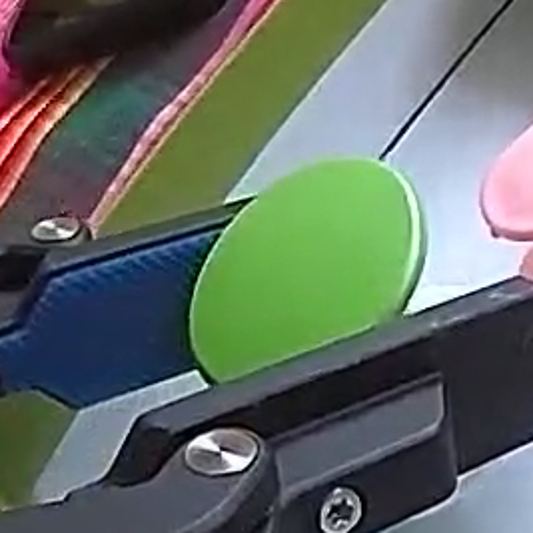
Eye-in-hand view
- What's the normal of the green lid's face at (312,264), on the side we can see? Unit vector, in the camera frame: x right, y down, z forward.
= [-0.55, -0.52, -0.66]
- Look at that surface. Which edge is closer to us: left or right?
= Right
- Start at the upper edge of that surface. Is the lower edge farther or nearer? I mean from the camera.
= Nearer
